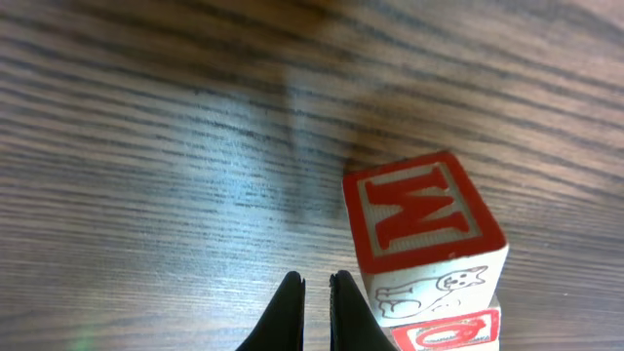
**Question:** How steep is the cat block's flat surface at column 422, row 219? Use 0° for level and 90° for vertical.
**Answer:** 90 degrees

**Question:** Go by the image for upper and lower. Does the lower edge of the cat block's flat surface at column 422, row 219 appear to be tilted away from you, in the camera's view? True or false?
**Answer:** false

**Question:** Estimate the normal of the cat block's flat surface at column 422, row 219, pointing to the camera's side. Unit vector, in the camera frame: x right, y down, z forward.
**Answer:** [-0.27, -0.69, -0.67]

